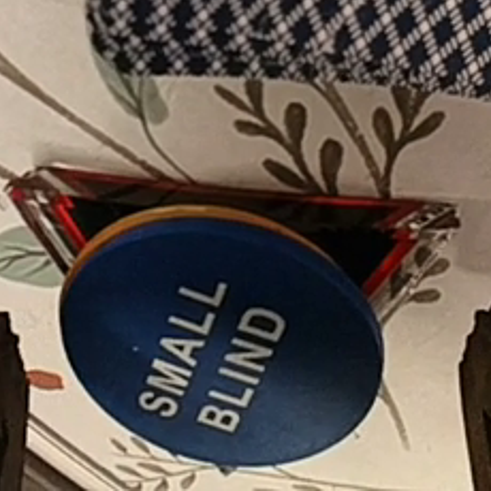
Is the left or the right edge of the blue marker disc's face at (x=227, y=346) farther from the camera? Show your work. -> Normal (right, down, forward): x=-0.09, y=0.55, z=-0.83
Result: left
